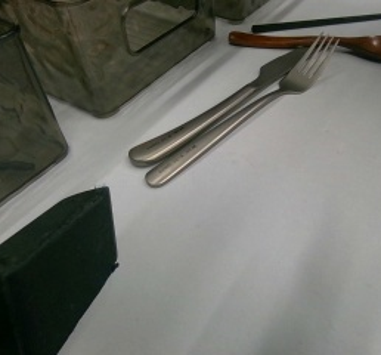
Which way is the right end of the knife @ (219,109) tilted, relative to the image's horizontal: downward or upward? upward
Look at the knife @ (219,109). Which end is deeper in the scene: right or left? the right end
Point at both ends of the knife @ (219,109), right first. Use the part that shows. (306,49) and (135,167)
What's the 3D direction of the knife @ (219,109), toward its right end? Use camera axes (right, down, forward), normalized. [0.70, -0.57, 0.42]
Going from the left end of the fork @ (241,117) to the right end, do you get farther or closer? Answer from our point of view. farther
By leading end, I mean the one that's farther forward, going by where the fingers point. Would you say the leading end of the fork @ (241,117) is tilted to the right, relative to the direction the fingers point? yes
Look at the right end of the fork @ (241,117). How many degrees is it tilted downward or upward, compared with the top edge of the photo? 34° upward
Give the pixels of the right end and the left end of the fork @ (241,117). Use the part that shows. (342,48) and (147,182)
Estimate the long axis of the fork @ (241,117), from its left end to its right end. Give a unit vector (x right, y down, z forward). [0.73, -0.55, 0.40]
